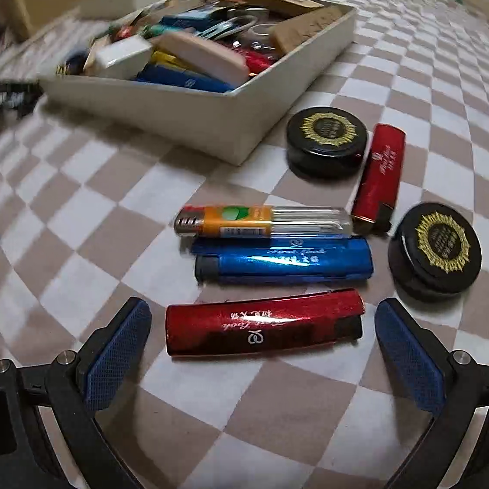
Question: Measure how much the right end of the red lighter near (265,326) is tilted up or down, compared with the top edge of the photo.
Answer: Up by 7°

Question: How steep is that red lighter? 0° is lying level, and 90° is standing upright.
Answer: 1°

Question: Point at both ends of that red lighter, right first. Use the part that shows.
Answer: (364,309) and (165,334)

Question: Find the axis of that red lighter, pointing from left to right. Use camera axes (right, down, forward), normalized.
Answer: (0.99, -0.11, -0.03)

